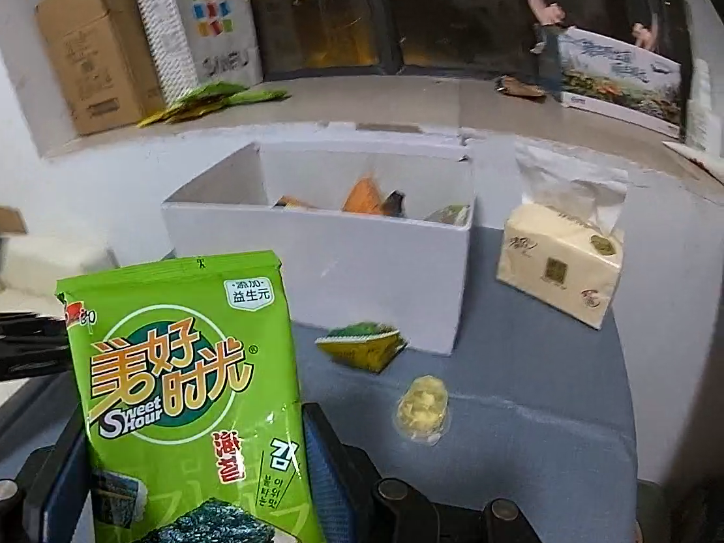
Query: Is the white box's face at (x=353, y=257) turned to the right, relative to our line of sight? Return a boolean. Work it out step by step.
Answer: Normal (right, down, forward): (-0.28, 0.55, -0.79)
Result: False
